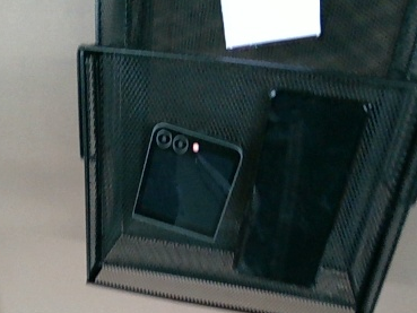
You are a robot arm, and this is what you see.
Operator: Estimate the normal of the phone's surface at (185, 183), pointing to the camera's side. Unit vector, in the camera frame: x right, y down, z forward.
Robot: (-0.14, 0.27, -0.95)
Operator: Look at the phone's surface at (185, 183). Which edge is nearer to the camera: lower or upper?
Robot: upper
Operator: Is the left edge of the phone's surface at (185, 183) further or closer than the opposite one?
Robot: further
